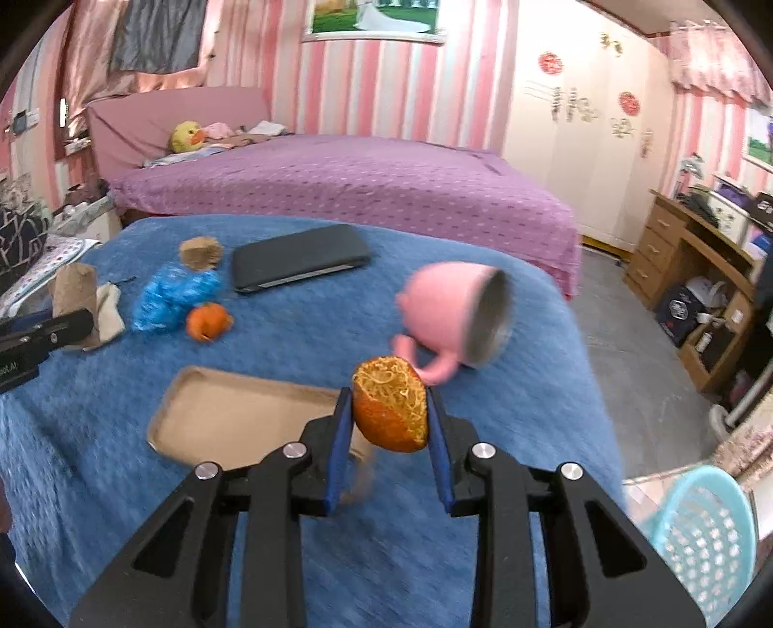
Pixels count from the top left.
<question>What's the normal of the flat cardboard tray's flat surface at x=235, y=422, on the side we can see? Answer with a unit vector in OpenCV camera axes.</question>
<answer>[0.09, -0.78, -0.61]</answer>
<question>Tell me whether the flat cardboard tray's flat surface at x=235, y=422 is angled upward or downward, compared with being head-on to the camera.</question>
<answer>up</answer>
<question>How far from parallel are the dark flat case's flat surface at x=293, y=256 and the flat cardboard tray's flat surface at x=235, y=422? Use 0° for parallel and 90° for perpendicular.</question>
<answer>11 degrees</answer>
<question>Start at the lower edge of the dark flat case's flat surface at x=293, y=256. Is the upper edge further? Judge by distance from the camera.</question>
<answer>yes</answer>
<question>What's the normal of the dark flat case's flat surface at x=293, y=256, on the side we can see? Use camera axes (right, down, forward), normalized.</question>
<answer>[0.11, -0.65, -0.75]</answer>
